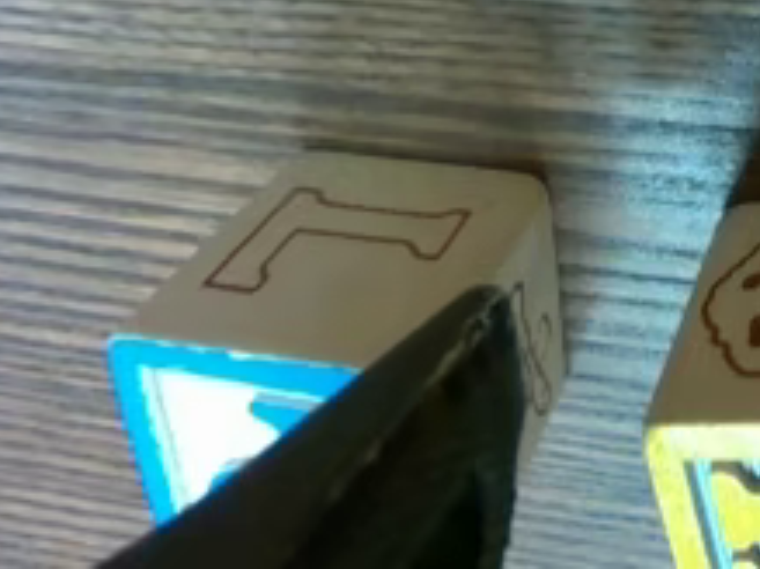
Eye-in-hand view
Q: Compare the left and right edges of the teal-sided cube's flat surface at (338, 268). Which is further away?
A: the left edge
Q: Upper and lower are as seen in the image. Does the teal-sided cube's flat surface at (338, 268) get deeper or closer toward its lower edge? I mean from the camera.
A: closer
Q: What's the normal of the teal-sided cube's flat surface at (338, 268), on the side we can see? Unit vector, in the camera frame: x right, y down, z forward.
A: (-0.16, -0.78, -0.60)
